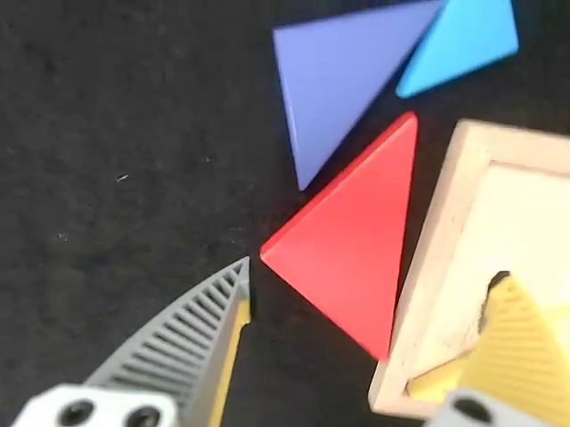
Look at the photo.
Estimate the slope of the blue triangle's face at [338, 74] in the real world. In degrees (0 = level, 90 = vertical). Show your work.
Normal (right, down, forward): x=0.05, y=0.38, z=-0.92
Up: x=0.02, y=0.40, z=-0.92
Result: 2 degrees
